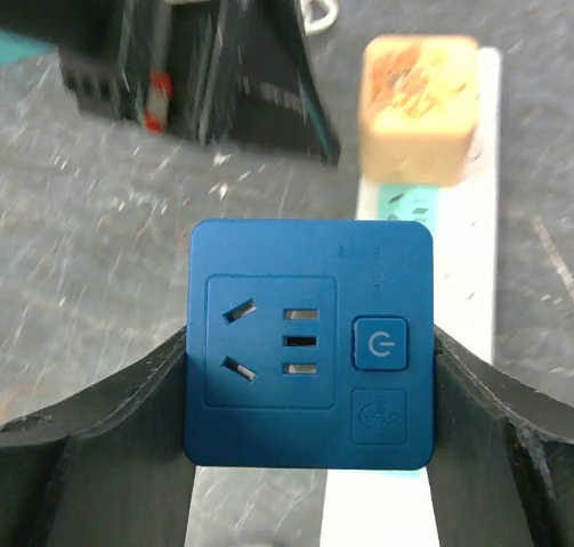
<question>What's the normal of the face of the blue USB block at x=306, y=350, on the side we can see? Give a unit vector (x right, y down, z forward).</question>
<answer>(-0.10, -0.11, -0.99)</answer>
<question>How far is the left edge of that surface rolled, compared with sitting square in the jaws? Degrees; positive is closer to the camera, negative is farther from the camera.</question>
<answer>-2</answer>
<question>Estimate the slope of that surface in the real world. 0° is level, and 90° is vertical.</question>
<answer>12°</answer>
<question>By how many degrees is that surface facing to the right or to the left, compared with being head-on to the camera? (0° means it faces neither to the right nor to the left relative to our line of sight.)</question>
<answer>3° to the left</answer>
